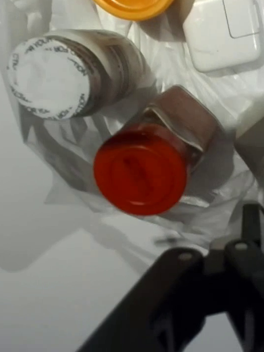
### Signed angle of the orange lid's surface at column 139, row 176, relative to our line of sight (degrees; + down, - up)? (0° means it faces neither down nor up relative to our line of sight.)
21

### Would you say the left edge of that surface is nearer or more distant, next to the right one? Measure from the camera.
more distant

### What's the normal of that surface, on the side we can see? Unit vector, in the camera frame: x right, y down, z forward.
x=-0.27, y=0.35, z=-0.90

